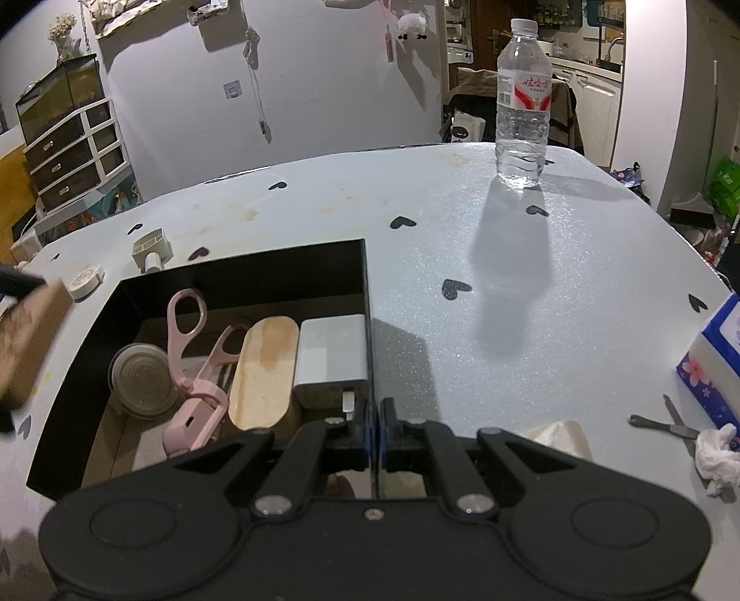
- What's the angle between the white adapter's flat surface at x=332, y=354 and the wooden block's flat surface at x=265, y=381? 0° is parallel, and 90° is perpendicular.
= 1°.
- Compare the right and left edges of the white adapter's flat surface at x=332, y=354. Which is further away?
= The left edge.
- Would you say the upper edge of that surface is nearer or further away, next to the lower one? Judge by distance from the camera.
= Further away.
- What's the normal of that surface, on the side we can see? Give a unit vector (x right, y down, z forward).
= (-0.12, -0.71, -0.69)
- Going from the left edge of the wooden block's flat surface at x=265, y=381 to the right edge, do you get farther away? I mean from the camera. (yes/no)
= No.
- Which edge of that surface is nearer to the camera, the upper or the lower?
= The lower edge.
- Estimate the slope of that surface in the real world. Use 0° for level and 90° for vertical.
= 1°.
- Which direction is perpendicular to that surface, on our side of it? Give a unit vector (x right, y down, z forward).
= (-0.10, -0.72, -0.68)
